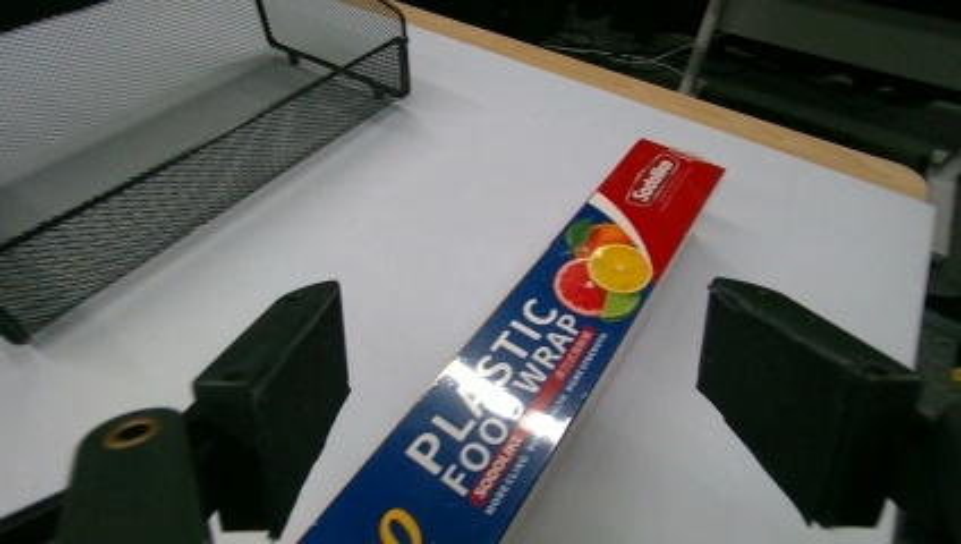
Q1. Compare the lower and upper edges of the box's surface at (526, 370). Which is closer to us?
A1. Lower

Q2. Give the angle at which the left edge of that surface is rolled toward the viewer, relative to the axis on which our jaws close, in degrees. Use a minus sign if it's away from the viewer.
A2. 1

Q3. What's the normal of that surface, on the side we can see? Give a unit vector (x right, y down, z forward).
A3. x=0.02, y=-0.64, z=-0.76

